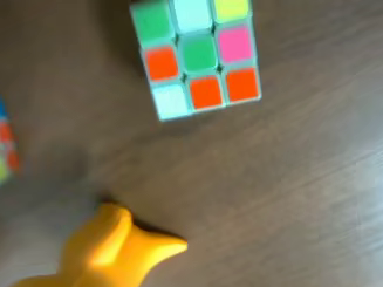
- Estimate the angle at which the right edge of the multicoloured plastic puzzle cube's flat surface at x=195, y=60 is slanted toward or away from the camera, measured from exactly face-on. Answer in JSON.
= {"direction": "toward", "degrees": 5}
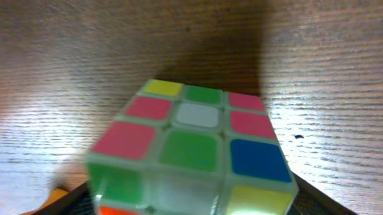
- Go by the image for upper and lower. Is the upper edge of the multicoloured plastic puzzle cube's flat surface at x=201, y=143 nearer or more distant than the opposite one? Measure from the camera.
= More distant
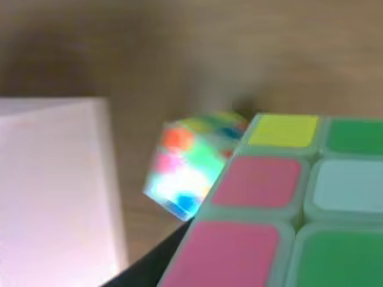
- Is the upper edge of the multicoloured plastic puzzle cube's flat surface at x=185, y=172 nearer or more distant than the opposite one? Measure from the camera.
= Nearer
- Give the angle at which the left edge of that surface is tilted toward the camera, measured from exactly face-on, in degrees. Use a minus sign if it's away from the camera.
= -45
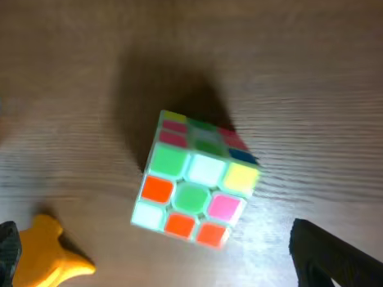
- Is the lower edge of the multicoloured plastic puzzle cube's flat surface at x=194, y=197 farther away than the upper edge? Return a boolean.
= True
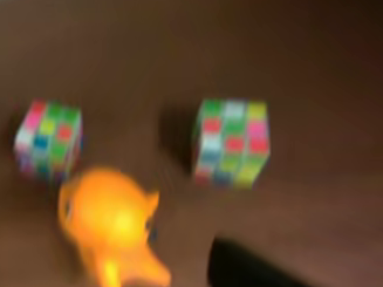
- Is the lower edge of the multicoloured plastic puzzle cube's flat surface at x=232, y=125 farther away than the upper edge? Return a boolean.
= False
